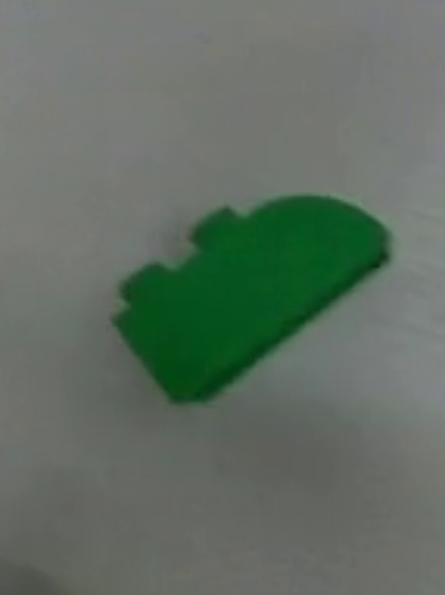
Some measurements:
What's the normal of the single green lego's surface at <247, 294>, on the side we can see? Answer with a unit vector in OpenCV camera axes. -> [-0.15, -0.10, -0.98]
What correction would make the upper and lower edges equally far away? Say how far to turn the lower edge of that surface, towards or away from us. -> turn it 6° away from us
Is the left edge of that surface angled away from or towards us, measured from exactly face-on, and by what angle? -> 7° away
